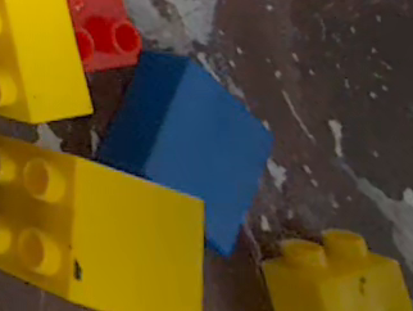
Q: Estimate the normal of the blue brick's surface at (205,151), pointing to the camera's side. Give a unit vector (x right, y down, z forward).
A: (0.75, 0.06, -0.65)
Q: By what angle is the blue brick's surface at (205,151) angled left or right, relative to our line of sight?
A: 49 deg right.
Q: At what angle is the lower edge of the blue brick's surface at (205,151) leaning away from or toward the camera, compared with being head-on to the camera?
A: 5 deg away.
